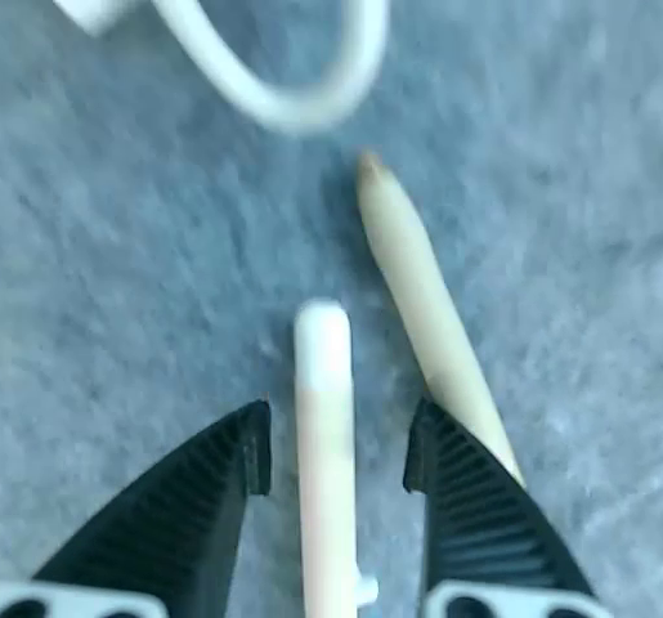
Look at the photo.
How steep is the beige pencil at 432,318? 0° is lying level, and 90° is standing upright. 4 degrees.
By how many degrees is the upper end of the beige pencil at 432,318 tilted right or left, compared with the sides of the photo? 24 degrees left.
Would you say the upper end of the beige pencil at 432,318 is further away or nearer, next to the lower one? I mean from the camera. Nearer.
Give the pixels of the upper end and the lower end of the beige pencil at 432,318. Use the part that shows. 360,155 and 509,491
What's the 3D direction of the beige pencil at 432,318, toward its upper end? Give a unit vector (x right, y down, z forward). x=-0.42, y=-0.89, z=-0.16
